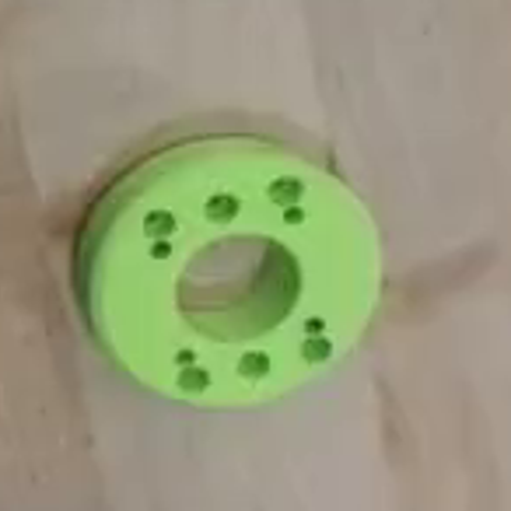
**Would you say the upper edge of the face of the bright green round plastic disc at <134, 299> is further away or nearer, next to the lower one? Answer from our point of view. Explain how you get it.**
Normal (right, down, forward): (0.43, 0.42, -0.80)
Result: nearer

